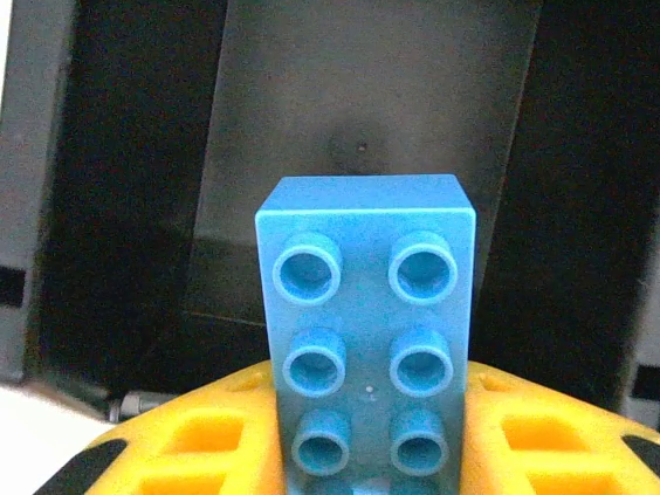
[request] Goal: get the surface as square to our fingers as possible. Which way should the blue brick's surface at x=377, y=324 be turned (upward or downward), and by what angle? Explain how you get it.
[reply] Normal (right, down, forward): (-0.09, 0.35, -0.93)
Fingers: (0.07, -0.50, 0.86)
Result: turn it downward by 10°
